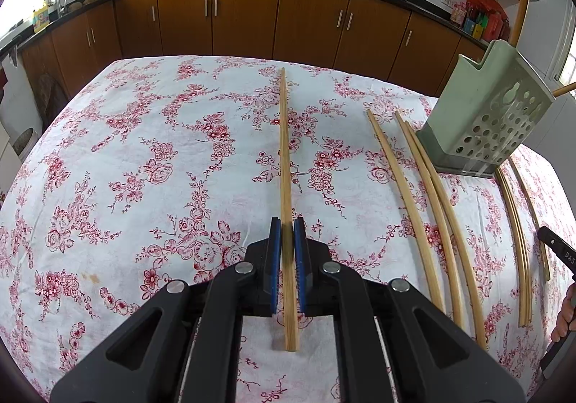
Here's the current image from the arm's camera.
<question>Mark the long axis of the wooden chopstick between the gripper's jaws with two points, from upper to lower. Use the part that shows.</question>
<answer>282,67 and 291,351</answer>
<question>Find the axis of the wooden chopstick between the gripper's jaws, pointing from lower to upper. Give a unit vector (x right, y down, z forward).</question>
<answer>(-0.03, -0.86, 0.50)</answer>
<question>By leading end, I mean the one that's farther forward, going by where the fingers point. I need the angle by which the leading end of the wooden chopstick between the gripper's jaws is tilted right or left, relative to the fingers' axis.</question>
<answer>2 degrees left.</answer>
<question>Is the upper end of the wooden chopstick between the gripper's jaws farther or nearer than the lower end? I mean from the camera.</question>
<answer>Farther.</answer>
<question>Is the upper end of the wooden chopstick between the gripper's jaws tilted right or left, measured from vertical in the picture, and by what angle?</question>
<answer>2 degrees left.</answer>
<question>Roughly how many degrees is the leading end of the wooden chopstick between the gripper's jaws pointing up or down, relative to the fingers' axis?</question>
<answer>36 degrees up.</answer>
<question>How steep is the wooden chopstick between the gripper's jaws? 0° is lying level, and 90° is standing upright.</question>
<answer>0 degrees.</answer>
